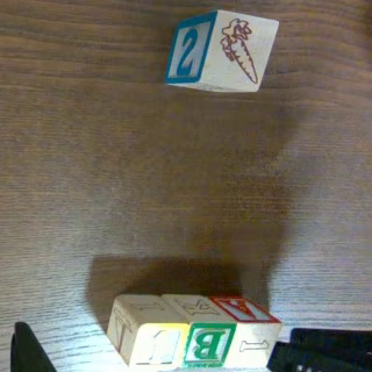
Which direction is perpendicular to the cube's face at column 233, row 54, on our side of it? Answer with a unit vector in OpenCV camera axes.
x=0.52, y=0.26, z=-0.82
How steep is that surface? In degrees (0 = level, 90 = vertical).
3°.
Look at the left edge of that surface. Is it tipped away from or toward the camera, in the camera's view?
Toward the camera.
